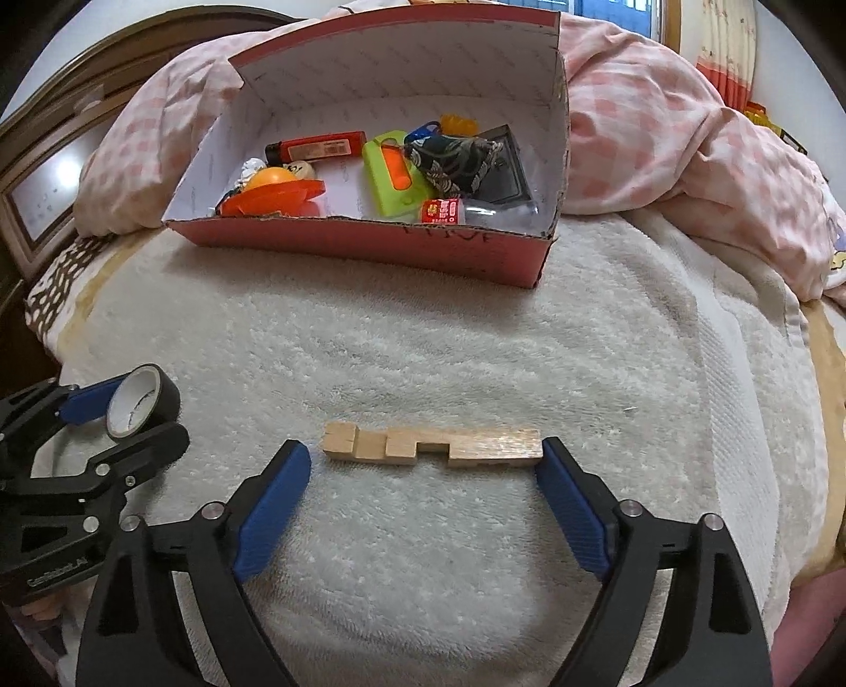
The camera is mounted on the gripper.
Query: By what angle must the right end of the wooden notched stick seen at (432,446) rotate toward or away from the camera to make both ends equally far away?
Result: Turn it away from the camera by 4 degrees
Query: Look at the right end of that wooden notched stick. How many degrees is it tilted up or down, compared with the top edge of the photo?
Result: Down by 1 degree
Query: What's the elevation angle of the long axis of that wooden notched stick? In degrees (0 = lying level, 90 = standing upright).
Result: 1 degree
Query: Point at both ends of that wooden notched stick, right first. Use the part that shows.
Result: (542,445) and (321,440)
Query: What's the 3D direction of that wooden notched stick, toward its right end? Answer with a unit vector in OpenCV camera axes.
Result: [1.00, 0.00, -0.09]
